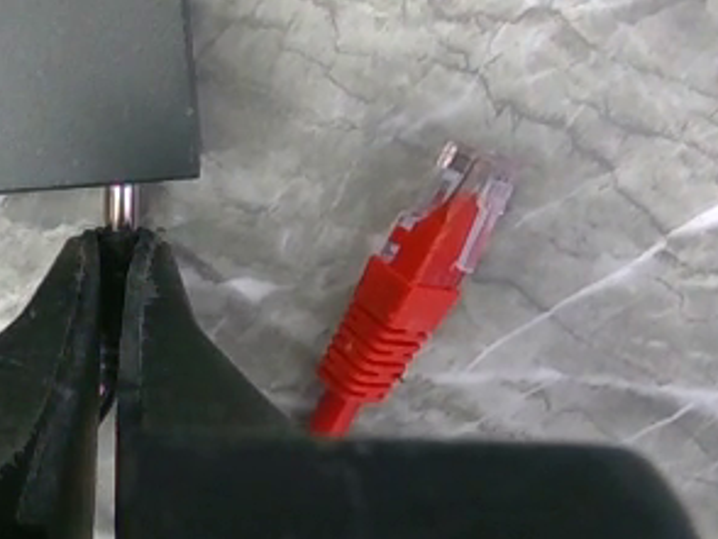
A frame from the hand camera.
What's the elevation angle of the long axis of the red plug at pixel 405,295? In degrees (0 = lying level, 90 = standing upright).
5 degrees.
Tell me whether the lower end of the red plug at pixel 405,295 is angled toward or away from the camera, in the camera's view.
Away.
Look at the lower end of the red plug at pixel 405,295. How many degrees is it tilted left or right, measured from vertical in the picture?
33 degrees left.
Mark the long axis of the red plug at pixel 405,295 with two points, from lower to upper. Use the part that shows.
315,433 and 494,156
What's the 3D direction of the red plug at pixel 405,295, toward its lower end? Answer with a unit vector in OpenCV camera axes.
(-0.52, 0.82, 0.23)
